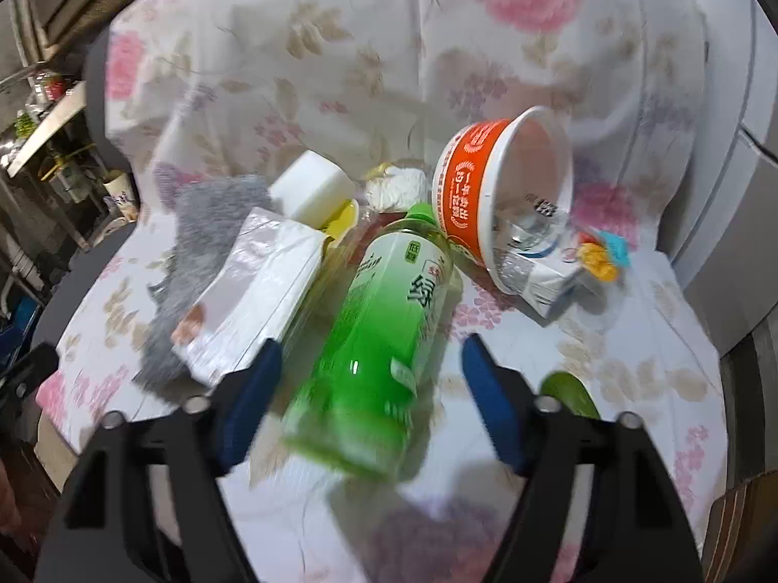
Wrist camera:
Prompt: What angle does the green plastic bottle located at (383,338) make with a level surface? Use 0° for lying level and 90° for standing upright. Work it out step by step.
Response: Ends: lower (332,468); upper (429,204)
Axis, upper to lower (right, down, forward): [-0.28, 0.75, -0.60]
Up: [-0.06, -0.60, -0.80]
Result: 3 degrees

